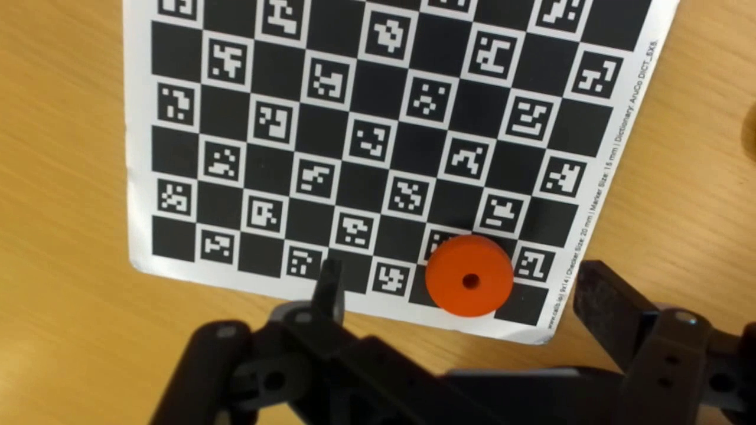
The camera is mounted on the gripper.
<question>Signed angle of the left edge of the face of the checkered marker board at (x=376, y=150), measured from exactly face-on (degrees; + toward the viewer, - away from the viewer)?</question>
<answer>-4</answer>
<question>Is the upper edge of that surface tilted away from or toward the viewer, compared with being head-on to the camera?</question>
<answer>toward</answer>
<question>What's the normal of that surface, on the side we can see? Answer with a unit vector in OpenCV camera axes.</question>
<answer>x=-0.07, y=0.33, z=-0.94</answer>
